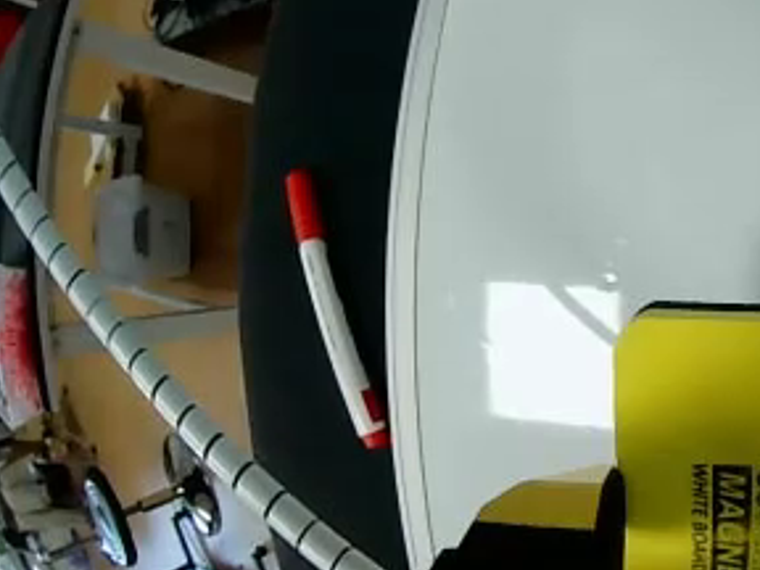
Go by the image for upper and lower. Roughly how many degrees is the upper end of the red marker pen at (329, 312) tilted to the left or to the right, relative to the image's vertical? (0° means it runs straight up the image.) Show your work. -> Ends: upper (294, 170); lower (381, 449)
Result: 17° left.
